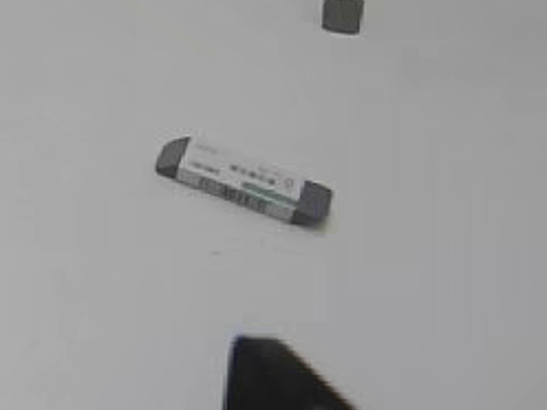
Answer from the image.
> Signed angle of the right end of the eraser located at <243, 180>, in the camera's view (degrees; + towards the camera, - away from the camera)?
5
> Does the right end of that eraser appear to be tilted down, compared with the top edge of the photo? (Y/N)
Y
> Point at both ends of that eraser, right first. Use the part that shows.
<327, 214> and <161, 148>
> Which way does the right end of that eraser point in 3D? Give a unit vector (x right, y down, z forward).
[0.93, 0.37, -0.05]
